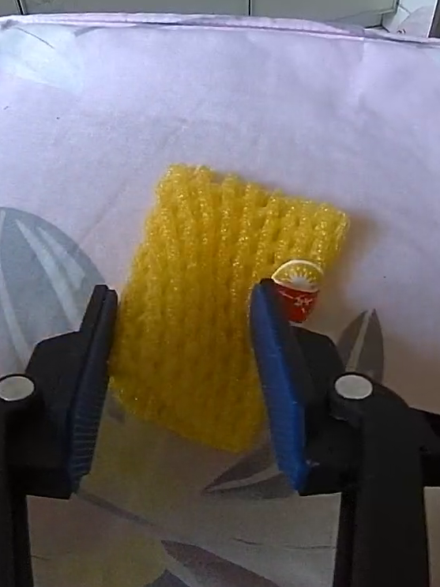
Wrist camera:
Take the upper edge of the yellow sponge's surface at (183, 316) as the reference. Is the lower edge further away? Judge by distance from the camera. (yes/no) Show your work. Normal (right, down, forward): (0.02, -0.34, -0.94)
Result: no
